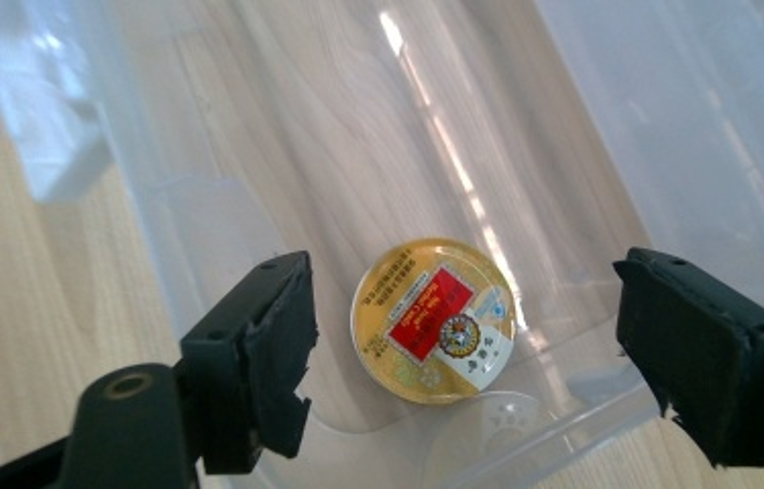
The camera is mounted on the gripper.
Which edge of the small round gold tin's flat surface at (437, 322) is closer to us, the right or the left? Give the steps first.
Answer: Normal (right, down, forward): (0.08, -0.19, -0.98)
Result: The left edge.
